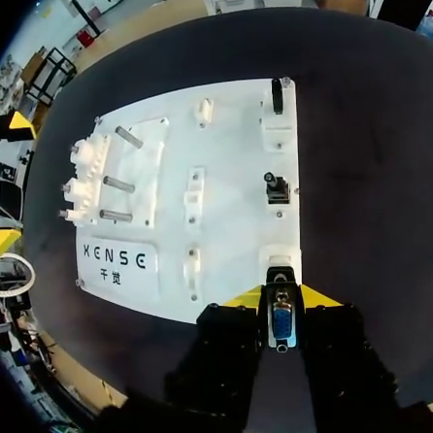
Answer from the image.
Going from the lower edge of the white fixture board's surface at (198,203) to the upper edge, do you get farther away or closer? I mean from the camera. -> farther away
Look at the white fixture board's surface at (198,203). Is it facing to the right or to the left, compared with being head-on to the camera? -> left
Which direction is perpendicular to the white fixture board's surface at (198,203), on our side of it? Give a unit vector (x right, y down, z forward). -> x=-0.32, y=-0.10, z=-0.94
